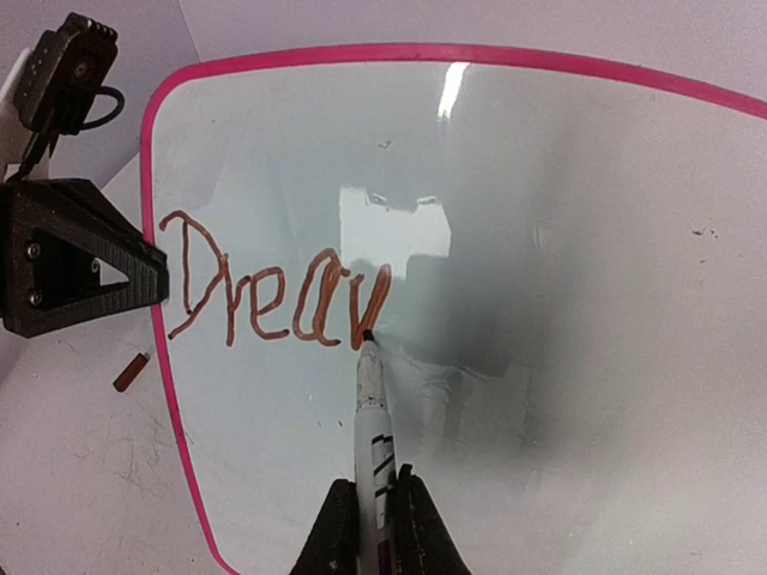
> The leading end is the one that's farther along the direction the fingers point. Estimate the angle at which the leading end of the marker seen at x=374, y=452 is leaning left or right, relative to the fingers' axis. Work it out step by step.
Ends: upper x=370, y=331; lower x=379, y=574
Axis, lower to upper (right, down, forward): (-0.05, -0.45, 0.89)
Fingers: (-0.02, -0.44, 0.90)
Result: left by 2 deg
